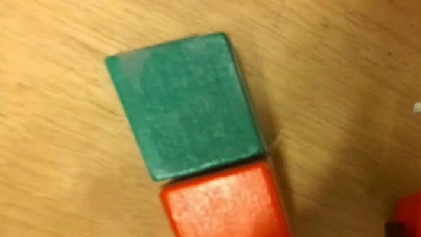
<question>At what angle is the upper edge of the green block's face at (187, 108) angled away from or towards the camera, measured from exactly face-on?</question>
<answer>away from the camera by 2°</answer>
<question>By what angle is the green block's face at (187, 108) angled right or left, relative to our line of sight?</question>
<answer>left by 10°</answer>
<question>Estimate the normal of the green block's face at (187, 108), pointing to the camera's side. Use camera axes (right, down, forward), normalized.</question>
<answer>(-0.13, -0.01, -0.99)</answer>
